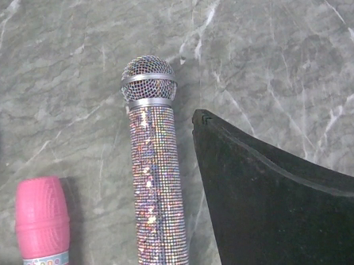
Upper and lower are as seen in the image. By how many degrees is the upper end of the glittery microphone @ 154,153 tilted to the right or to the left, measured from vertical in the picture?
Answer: To the left by 5°.
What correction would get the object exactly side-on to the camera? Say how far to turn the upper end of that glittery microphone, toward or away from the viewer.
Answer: Turn it toward the viewer by 4°.
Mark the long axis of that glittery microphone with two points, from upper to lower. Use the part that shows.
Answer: 146,56 and 163,264
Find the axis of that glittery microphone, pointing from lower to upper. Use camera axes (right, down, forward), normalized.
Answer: x=-0.09, y=-0.99, z=0.11
